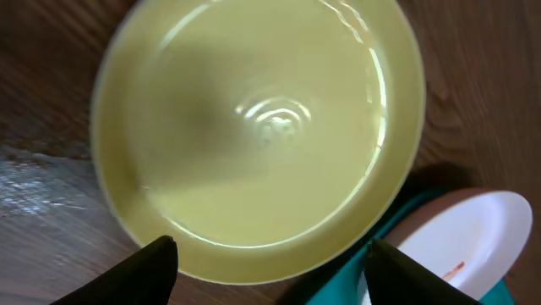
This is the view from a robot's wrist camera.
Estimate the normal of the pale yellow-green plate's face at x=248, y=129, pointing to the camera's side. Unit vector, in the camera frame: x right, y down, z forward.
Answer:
x=0.35, y=0.33, z=-0.88
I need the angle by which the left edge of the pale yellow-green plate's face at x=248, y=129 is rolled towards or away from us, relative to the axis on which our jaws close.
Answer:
21° towards us
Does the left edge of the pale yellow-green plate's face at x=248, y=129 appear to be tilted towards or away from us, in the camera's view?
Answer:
towards us
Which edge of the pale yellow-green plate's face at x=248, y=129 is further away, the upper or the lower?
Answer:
the lower edge
